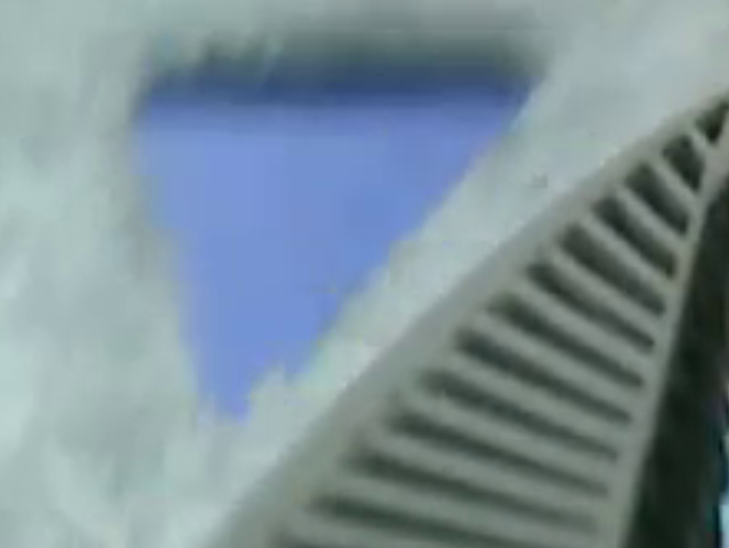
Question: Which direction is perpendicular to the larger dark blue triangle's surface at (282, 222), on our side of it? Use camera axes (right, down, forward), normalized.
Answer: (-0.37, 0.65, -0.67)

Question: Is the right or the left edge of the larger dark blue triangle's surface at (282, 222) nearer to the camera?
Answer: Right.

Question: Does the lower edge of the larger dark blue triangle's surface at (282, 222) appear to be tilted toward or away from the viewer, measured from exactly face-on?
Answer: Away.

